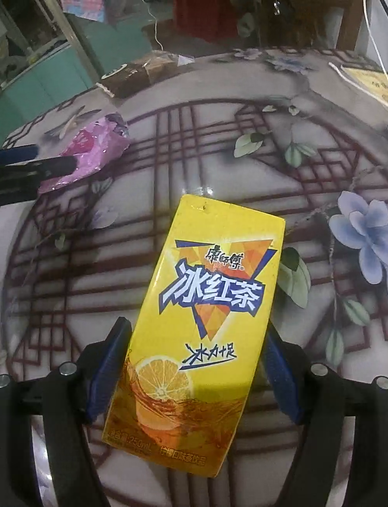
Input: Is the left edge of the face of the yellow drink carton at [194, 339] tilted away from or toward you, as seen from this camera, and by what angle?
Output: 4 degrees away
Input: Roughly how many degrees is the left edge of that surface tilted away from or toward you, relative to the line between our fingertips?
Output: 4 degrees away
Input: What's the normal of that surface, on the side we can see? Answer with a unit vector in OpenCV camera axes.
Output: (-0.06, -0.37, -0.93)
